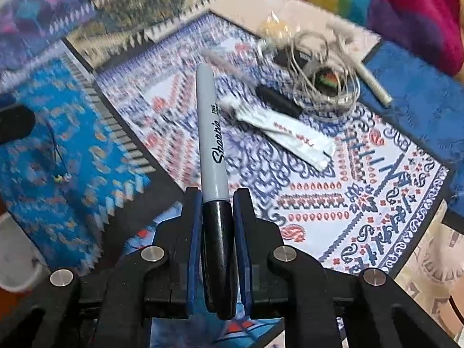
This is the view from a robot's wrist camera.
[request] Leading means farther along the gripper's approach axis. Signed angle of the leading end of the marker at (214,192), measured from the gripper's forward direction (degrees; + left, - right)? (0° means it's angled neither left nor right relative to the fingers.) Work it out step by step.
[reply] Ends: upper (205,63); lower (223,320)
Axis, lower to upper (right, down, forward): x=-0.10, y=-0.86, z=0.49
Fingers: x=-0.07, y=-0.41, z=0.91
Result: 4
